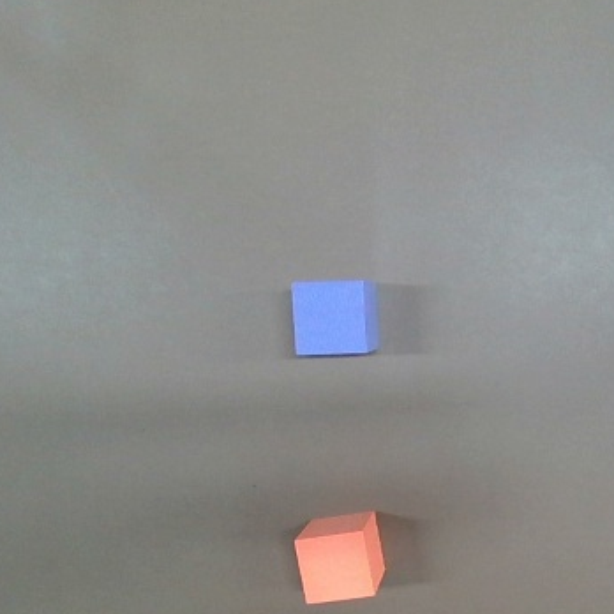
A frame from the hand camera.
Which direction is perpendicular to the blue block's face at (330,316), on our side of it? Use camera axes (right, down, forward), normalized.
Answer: [-0.28, 0.03, -0.96]
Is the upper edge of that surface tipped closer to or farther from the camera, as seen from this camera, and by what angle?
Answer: Closer to the camera by 3°
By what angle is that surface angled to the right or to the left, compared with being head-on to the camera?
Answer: To the left by 14°
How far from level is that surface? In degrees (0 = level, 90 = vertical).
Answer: 1°
